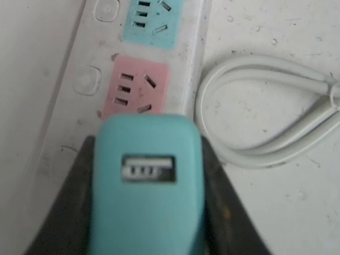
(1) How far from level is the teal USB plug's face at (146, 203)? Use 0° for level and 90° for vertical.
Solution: 18 deg
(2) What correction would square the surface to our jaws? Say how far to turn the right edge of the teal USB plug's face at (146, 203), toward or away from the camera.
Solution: turn it 1 deg away from the camera
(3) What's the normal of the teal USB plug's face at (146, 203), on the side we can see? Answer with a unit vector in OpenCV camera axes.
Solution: (0.07, 0.04, -1.00)
